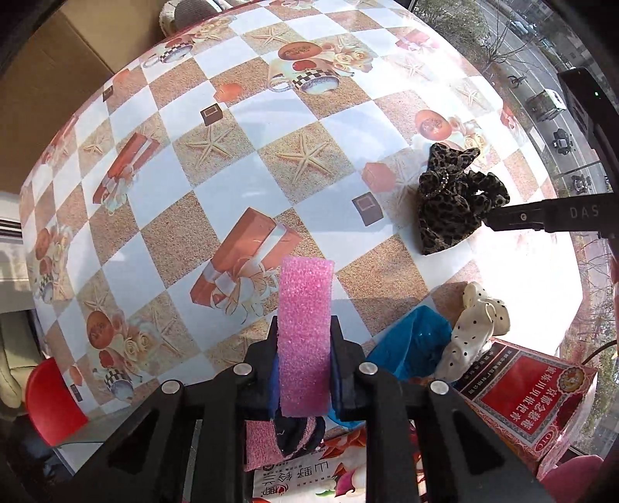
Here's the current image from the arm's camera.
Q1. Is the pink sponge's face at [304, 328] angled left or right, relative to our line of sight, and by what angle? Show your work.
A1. Normal (right, down, forward): [0.11, -0.10, -0.99]
Result: Right by 5°.

